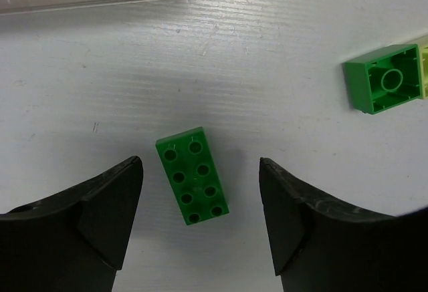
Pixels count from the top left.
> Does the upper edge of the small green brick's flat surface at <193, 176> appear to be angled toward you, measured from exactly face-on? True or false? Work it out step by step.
Normal (right, down, forward): (0.11, 0.33, -0.94)
Result: true
